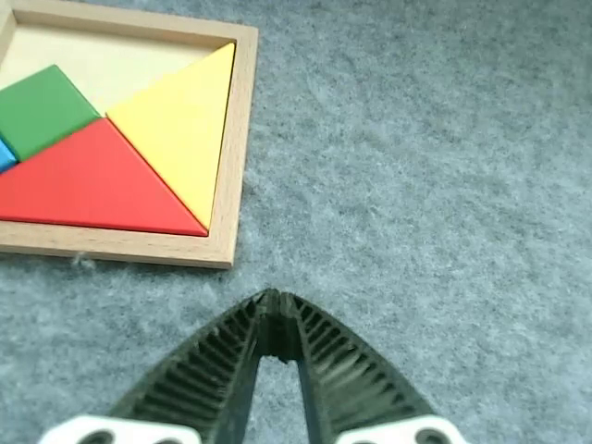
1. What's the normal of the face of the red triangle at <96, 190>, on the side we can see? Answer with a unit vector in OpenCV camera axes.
[0.12, -0.38, -0.92]
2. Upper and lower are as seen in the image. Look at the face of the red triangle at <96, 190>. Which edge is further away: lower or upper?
The upper edge
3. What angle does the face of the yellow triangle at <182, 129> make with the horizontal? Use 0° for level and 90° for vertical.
1°
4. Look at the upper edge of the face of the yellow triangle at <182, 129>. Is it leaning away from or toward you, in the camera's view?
Away from me
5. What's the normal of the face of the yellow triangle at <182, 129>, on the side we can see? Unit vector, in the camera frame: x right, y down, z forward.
[0.13, -0.38, -0.91]
